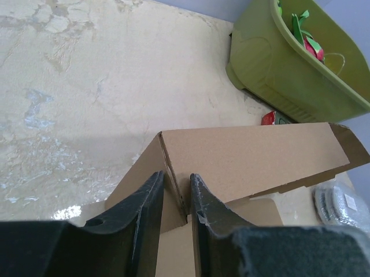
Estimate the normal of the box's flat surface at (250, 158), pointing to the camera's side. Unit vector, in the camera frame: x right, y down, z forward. [0.47, -0.46, -0.76]
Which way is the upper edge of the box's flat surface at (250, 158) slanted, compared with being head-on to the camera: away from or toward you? away
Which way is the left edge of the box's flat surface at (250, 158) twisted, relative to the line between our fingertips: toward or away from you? toward
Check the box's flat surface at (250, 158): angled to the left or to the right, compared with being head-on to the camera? right
